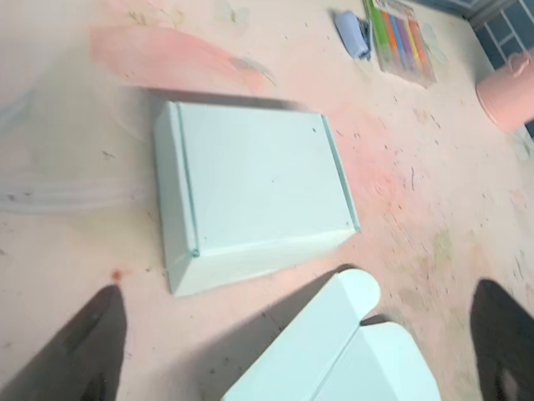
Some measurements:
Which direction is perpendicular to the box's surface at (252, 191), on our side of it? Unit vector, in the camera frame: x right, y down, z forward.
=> [0.52, -0.34, -0.78]
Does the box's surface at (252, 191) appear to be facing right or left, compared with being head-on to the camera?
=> Right
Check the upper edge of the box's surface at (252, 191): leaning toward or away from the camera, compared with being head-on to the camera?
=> Away from the camera
